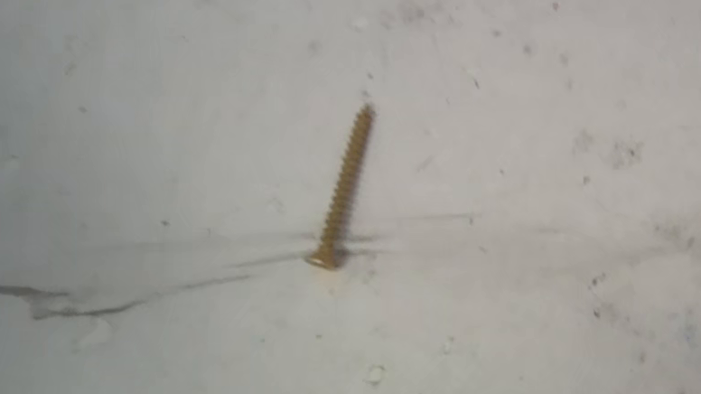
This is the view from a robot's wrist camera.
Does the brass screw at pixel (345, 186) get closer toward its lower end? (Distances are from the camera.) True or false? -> true
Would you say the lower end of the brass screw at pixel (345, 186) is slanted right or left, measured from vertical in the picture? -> left
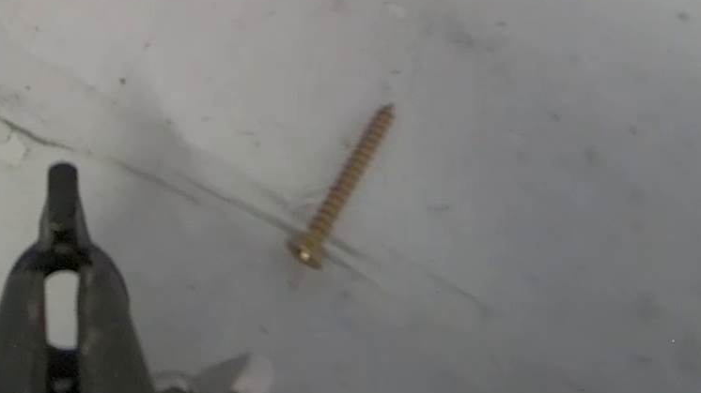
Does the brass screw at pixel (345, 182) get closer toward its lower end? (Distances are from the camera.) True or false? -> true
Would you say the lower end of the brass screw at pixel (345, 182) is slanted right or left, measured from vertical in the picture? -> left
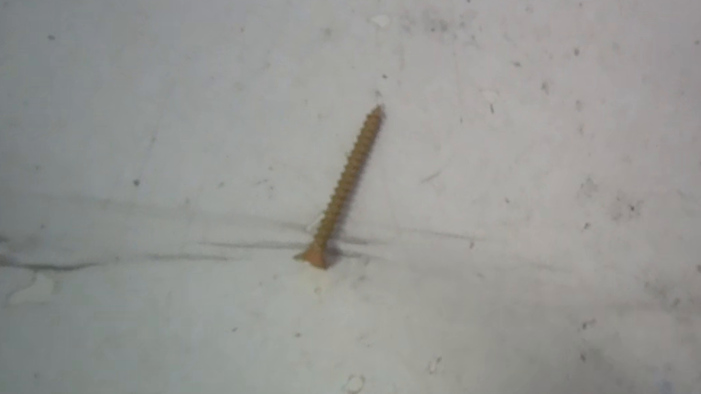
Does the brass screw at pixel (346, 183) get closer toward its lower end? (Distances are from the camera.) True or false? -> true
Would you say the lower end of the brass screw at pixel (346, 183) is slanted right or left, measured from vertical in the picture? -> left
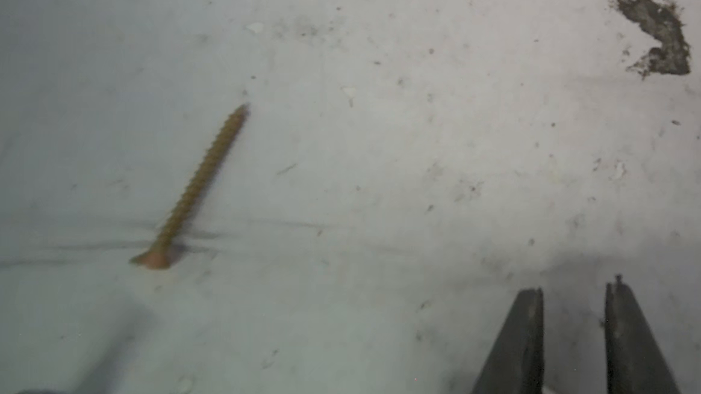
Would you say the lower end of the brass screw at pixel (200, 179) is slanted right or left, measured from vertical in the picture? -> left
